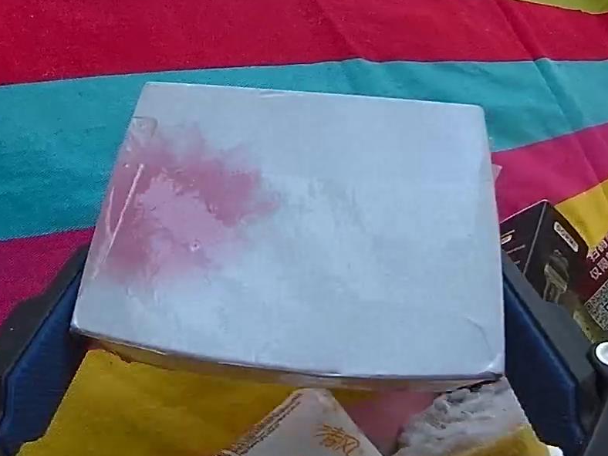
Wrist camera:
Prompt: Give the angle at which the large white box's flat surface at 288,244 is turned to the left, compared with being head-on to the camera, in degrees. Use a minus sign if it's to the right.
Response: 2

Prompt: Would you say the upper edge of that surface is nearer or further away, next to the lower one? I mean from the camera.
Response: Further away.

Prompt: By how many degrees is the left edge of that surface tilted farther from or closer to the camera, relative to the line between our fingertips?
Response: 2° farther.

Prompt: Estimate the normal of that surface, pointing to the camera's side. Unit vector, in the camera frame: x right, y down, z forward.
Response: (0.00, -0.40, -0.92)

